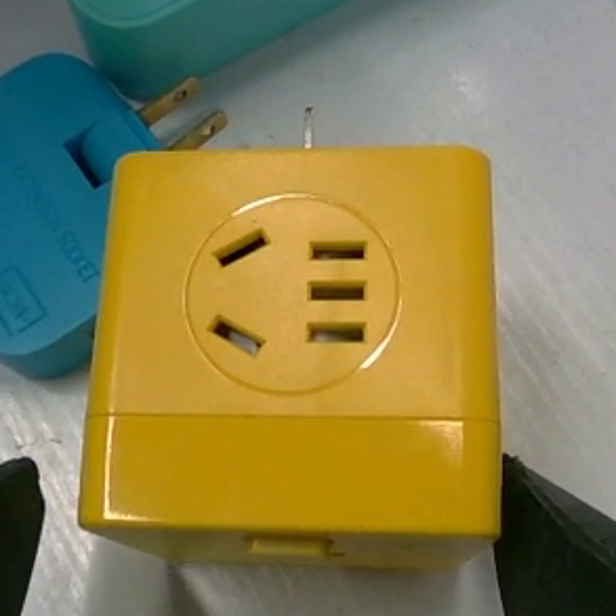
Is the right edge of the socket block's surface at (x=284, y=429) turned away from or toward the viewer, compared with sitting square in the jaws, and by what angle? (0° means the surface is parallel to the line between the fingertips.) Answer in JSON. {"direction": "toward", "degrees": 5}
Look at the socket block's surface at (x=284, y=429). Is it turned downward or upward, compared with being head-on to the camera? up
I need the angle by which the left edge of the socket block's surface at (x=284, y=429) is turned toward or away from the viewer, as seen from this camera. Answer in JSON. {"direction": "away", "degrees": 6}
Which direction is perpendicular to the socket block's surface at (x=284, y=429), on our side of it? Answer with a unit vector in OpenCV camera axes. x=-0.08, y=-0.35, z=-0.93
